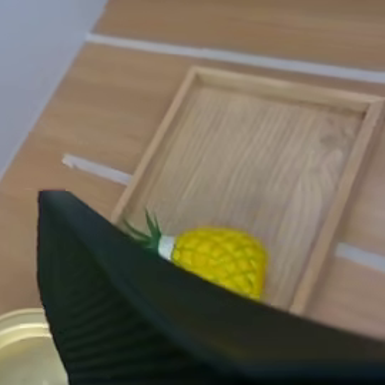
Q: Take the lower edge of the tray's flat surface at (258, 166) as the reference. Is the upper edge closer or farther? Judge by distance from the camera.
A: farther
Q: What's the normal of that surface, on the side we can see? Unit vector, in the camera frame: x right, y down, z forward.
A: x=-0.19, y=-0.45, z=-0.87
